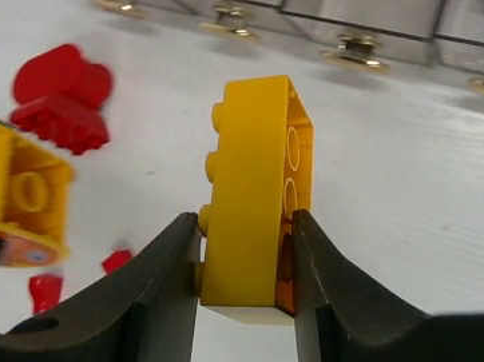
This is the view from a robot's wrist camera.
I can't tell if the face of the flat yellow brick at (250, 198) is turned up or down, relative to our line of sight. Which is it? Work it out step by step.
Normal (right, down, forward): x=-0.31, y=-0.38, z=-0.87
Result: up

